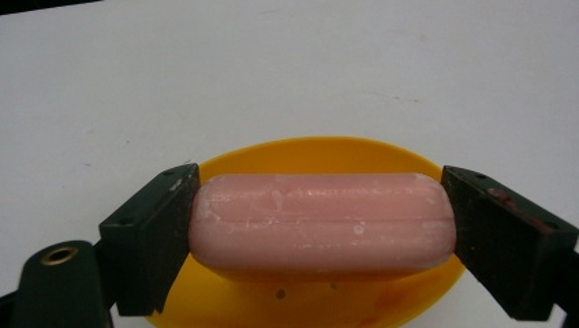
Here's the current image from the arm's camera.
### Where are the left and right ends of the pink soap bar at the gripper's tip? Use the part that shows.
x=189, y=227 and x=454, y=227

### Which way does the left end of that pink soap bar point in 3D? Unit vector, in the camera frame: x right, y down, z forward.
x=-1.00, y=0.00, z=0.01

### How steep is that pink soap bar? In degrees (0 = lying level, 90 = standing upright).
0°

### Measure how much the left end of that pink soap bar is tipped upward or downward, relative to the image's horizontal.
0°

